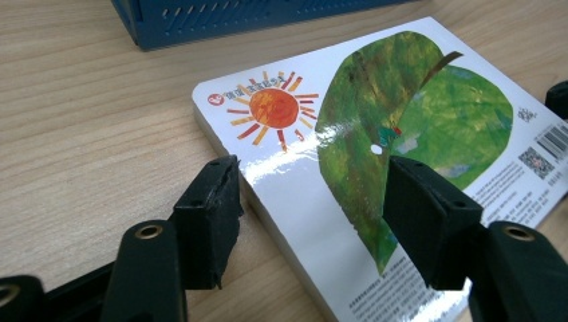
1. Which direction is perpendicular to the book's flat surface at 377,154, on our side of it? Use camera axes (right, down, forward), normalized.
[0.18, -0.52, -0.84]
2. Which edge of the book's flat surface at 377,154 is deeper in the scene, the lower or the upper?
the upper edge
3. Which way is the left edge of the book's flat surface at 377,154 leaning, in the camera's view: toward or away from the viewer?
toward the viewer
